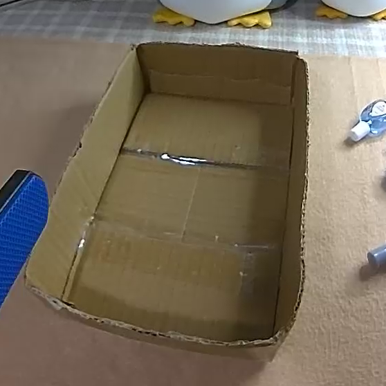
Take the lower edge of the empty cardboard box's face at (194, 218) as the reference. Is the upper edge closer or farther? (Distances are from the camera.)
farther

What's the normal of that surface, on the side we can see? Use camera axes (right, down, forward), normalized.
[-0.08, -0.54, -0.84]

